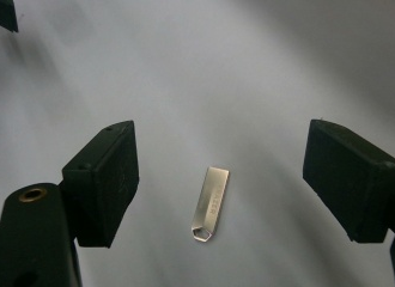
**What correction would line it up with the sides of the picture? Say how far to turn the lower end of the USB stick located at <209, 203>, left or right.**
turn it right by 15°

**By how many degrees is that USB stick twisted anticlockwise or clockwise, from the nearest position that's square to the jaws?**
clockwise by 19°

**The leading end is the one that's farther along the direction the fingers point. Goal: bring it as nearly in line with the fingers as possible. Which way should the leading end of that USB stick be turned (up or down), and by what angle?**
turn it down by 55°

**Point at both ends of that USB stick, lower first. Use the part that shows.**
<199, 241> and <219, 168>

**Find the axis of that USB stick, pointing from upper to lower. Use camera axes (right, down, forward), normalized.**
[-0.28, 0.92, -0.27]

